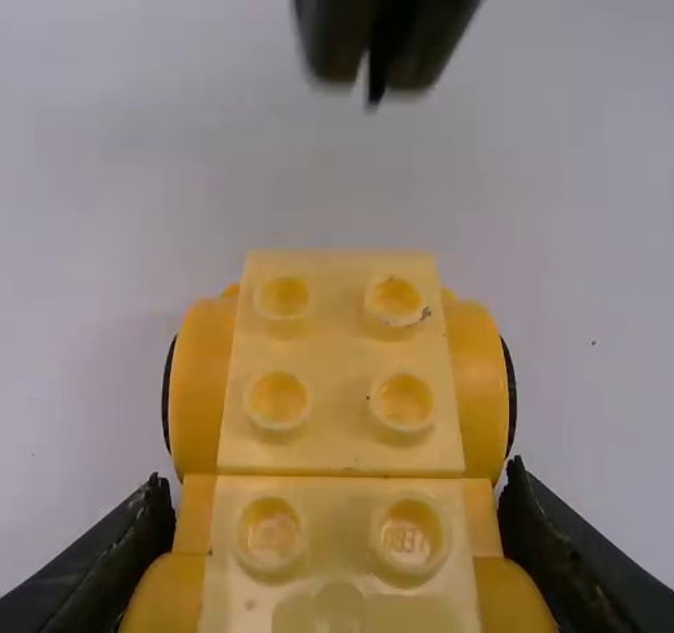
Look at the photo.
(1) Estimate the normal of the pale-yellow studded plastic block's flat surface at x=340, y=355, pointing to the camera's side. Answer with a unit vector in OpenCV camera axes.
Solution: [0.06, -0.54, -0.84]
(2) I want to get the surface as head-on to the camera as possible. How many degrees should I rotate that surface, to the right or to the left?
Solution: turn it 4° left
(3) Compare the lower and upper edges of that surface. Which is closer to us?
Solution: lower
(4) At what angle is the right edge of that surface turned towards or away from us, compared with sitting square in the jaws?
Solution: 2° away
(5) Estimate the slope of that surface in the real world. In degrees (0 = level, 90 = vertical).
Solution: 2°
